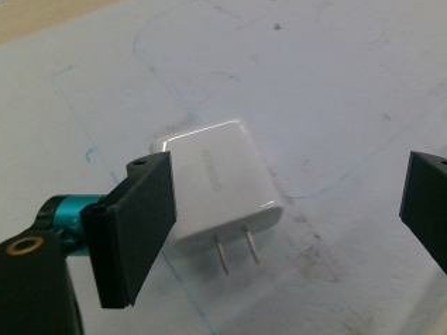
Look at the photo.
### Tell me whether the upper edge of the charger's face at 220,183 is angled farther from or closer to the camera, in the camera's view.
farther

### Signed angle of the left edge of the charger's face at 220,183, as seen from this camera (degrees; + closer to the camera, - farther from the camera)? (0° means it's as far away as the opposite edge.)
-7

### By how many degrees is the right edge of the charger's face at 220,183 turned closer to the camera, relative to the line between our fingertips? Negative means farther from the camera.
-1

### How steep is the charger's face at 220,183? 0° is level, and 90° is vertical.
1°

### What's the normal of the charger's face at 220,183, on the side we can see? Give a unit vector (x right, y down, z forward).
x=-0.09, y=-0.48, z=-0.87

